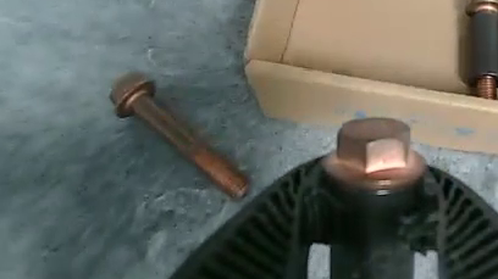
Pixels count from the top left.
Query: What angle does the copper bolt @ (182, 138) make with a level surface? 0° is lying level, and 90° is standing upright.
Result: 5°
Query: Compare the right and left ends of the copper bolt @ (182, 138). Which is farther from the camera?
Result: the left end
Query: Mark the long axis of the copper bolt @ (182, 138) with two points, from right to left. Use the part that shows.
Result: (246, 192) and (115, 81)
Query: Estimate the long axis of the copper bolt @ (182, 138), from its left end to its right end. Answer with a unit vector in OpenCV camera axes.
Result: x=0.73, y=0.63, z=-0.28
